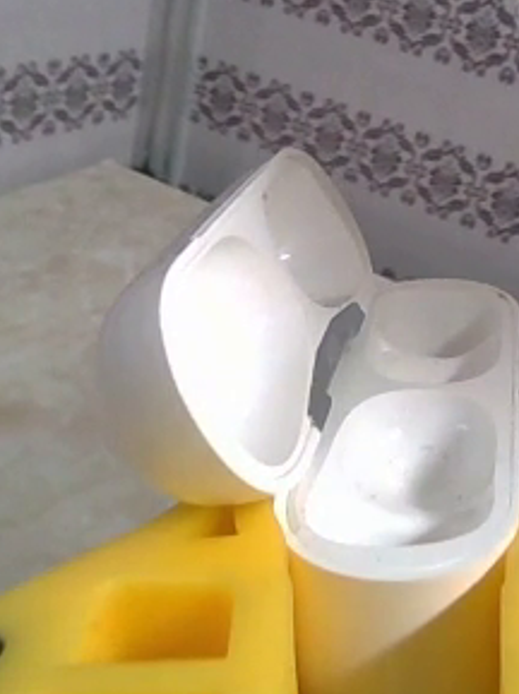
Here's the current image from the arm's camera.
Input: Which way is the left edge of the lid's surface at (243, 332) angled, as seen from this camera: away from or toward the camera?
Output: toward the camera
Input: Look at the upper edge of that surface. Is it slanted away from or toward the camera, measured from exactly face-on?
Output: away from the camera
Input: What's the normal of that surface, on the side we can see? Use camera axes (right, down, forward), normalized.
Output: [0.81, -0.39, -0.44]
